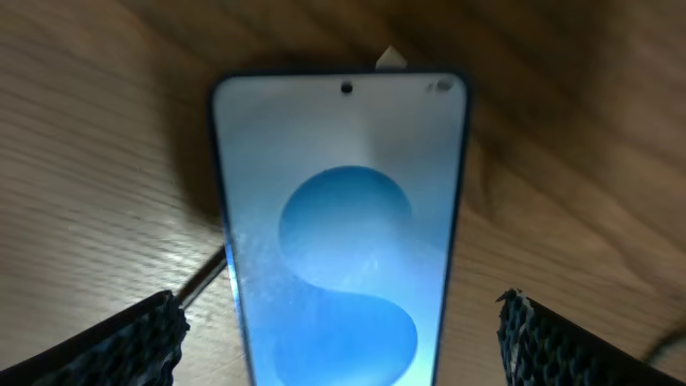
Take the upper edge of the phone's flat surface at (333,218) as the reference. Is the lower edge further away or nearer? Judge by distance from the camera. further away
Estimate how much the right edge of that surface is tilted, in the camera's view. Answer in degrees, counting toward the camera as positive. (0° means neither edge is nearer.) -4
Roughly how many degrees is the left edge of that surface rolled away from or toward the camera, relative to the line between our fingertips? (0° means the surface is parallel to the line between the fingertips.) 6° toward
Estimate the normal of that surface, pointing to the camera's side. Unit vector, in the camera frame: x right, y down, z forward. [0.09, 0.36, -0.93]
